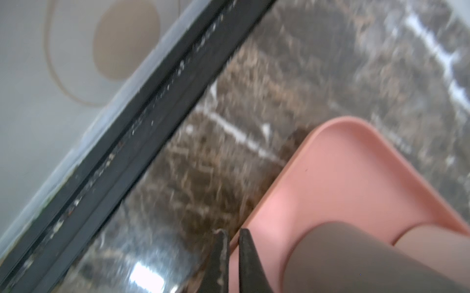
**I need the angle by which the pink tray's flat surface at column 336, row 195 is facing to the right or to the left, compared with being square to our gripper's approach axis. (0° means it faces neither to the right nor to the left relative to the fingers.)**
Right by 10°.

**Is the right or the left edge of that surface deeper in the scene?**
Right.

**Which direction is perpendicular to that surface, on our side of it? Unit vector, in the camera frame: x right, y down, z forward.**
(0.18, -0.02, -0.98)

